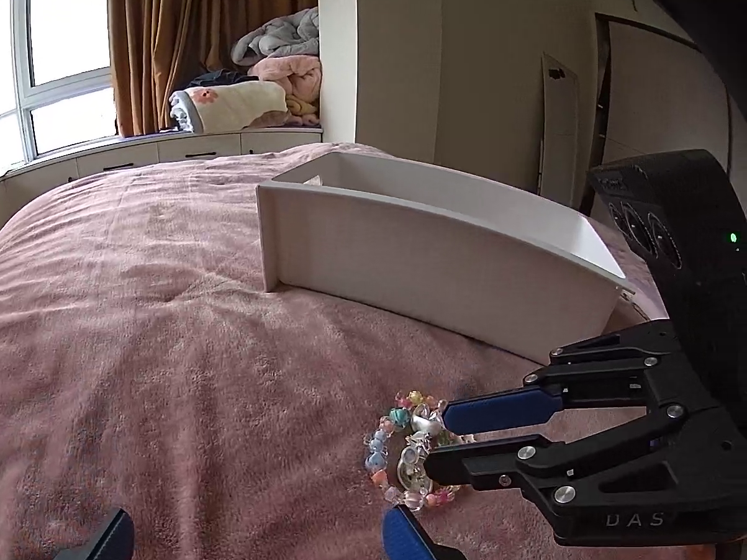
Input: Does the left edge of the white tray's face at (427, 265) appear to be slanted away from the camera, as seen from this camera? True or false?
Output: true
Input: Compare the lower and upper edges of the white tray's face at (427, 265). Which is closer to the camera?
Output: the upper edge
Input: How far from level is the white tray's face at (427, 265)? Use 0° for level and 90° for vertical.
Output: 80°
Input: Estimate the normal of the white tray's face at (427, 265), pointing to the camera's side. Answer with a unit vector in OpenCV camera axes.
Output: [-0.29, 0.54, -0.79]
